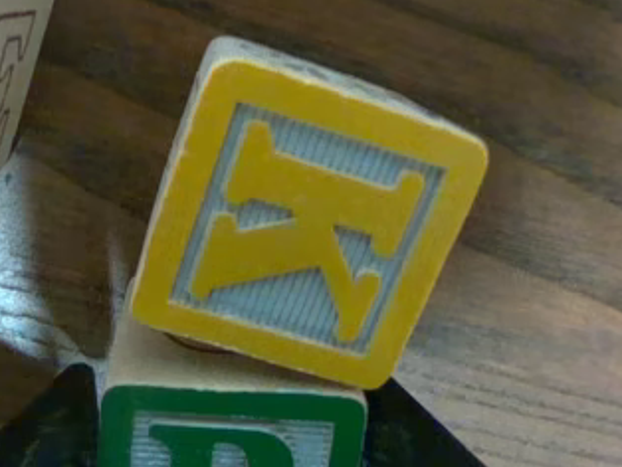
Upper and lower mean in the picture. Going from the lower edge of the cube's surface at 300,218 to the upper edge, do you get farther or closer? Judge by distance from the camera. Closer.
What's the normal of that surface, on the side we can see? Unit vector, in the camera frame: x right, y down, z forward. (0.15, 0.35, -0.92)
